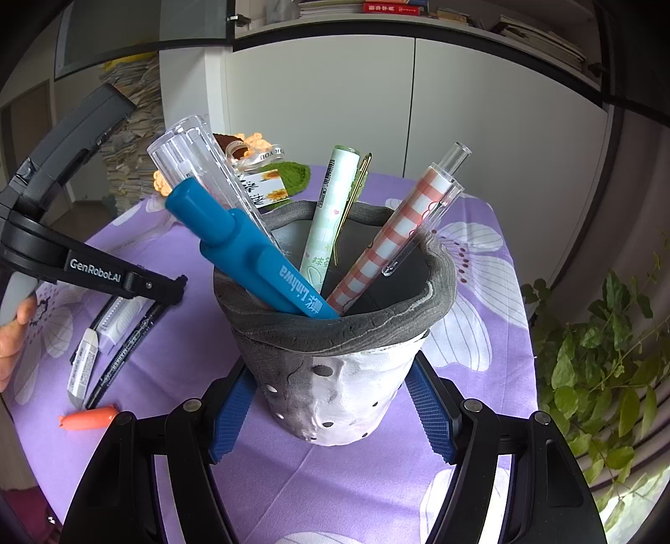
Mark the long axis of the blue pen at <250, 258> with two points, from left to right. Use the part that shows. <173, 188> and <330, 326>
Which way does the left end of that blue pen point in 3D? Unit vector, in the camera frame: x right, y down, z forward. (-0.41, -0.52, -0.75)
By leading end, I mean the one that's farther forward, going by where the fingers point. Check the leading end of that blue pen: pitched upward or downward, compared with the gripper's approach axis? down
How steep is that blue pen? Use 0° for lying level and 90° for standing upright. 60 degrees
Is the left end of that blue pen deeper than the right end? nope
